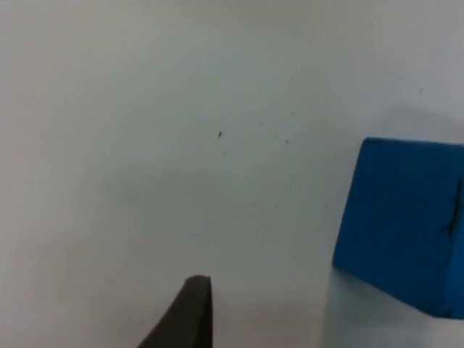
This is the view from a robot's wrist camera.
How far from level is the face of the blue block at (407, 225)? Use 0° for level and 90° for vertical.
84°
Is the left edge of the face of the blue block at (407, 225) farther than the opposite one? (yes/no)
Yes
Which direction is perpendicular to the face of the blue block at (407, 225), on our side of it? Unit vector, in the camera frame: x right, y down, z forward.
x=-0.92, y=-0.21, z=-0.33
